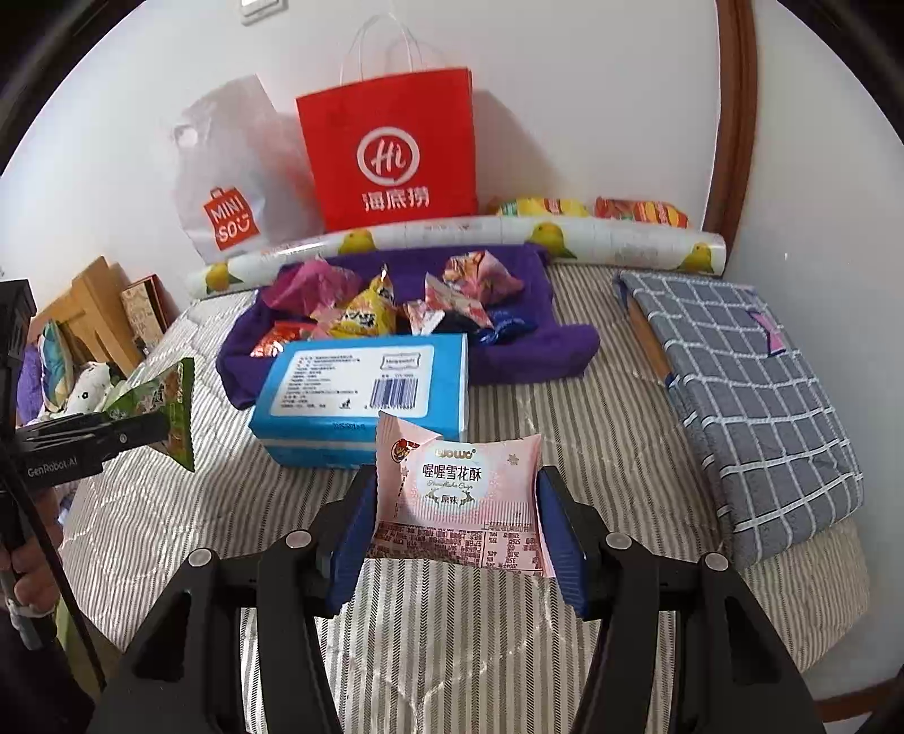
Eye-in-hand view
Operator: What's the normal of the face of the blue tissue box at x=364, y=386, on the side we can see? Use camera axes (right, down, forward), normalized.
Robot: x=-0.08, y=-0.68, z=-0.72
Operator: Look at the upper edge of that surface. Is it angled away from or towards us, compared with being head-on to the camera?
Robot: away from us
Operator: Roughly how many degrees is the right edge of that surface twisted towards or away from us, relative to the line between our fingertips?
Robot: towards us by 4°
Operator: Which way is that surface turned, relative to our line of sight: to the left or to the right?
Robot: to the left
